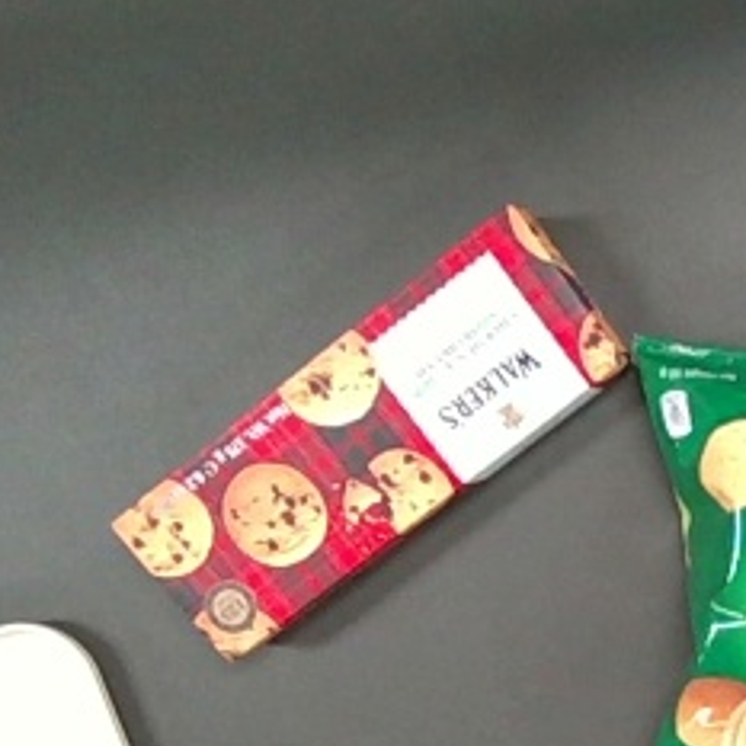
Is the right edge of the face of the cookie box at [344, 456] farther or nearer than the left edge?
Nearer
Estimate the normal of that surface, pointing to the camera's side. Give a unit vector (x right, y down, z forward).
[-0.30, 0.07, -0.95]
